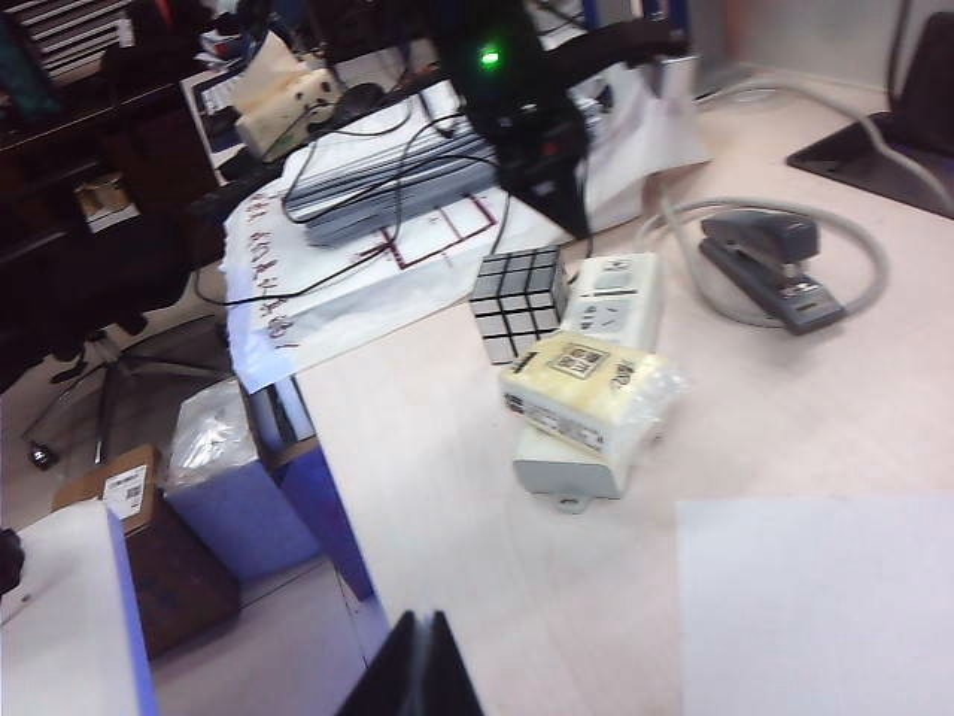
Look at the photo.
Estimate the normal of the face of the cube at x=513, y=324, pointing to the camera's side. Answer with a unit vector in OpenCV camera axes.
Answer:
[-0.20, 0.64, -0.74]
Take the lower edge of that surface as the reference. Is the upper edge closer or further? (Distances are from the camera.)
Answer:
Closer
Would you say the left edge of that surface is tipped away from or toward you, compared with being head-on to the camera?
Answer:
Away
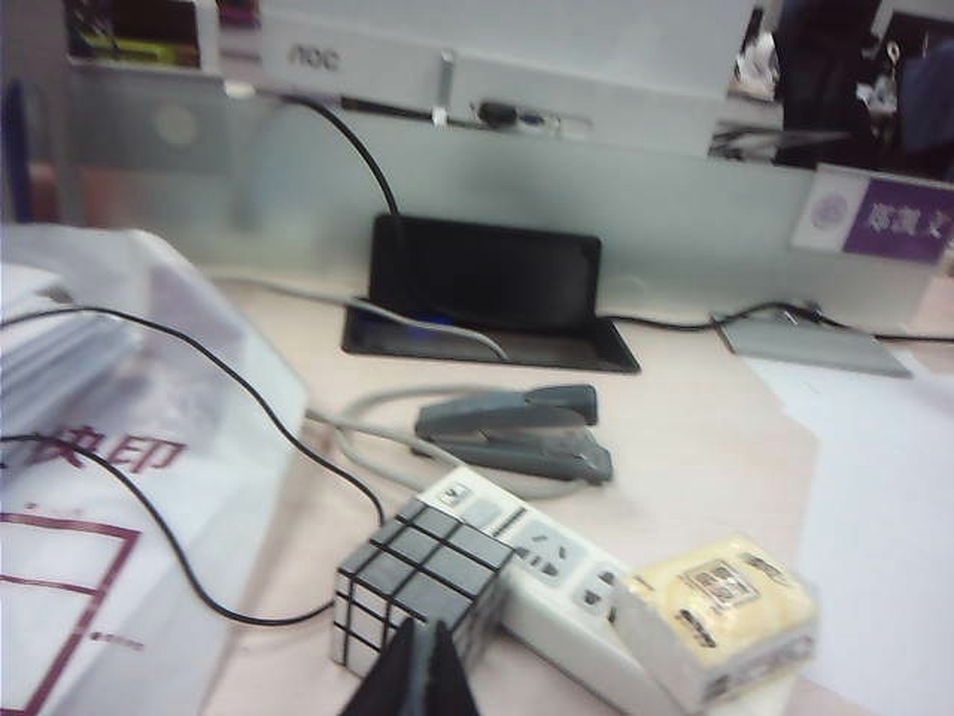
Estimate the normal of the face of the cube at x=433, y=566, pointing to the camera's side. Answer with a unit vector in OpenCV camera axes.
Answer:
[0.13, -0.87, -0.48]
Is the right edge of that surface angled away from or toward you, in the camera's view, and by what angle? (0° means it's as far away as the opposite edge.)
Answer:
7° away
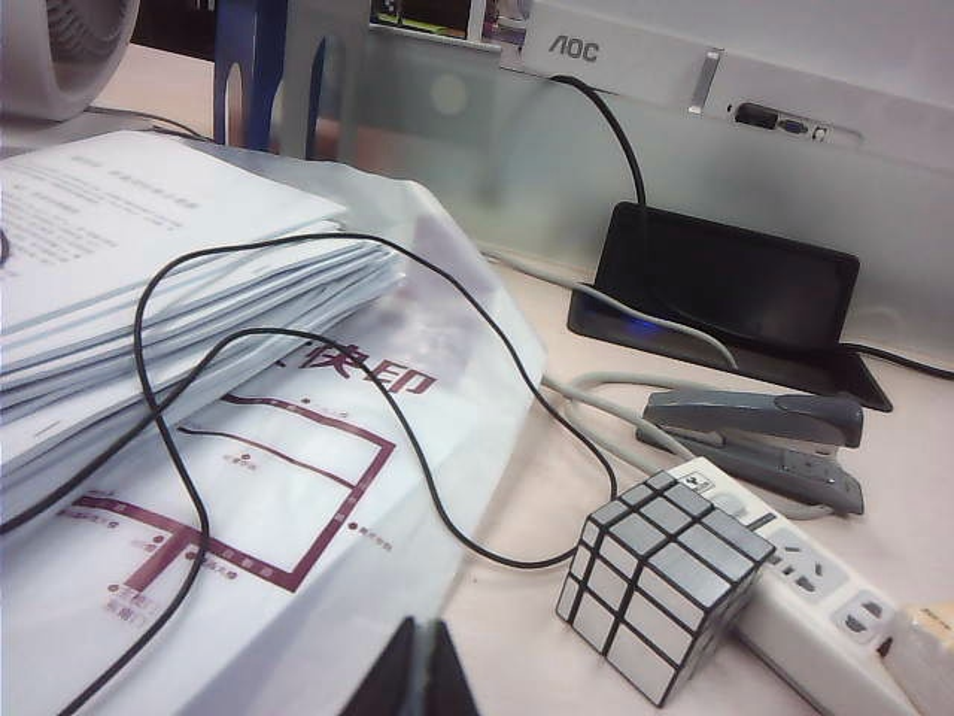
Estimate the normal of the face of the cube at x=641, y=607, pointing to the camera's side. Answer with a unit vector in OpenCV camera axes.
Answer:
[-0.71, 0.22, -0.67]
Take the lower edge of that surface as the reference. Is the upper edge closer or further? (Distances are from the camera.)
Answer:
Closer
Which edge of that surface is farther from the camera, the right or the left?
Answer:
Left
